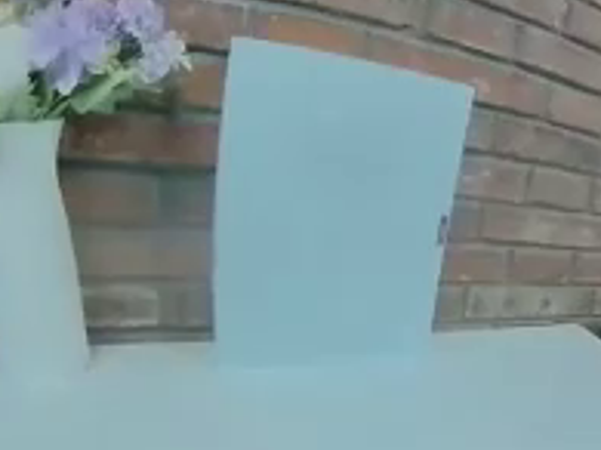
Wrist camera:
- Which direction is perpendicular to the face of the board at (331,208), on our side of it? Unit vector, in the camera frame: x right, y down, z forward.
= (0.11, 0.27, -0.96)
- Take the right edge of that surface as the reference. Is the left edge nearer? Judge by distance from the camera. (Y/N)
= Y
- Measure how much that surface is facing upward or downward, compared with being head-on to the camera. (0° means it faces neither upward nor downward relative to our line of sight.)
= downward by 14 degrees
